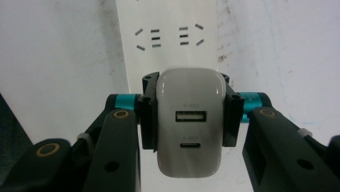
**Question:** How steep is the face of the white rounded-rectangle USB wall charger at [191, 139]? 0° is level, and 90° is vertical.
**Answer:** 5 deg

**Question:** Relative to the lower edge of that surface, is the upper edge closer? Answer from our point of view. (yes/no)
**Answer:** yes

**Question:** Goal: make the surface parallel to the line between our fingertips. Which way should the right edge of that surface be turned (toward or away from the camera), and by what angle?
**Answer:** turn it away from the camera by 3 deg

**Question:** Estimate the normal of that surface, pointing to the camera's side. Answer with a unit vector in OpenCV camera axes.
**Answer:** [-0.04, 0.21, -0.98]

